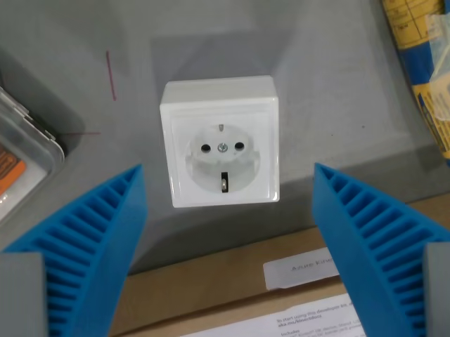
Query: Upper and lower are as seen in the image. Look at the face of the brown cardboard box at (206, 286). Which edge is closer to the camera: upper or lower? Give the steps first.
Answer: Normal (right, down, forward): [-0.30, -0.89, -0.35]
Result: the lower edge
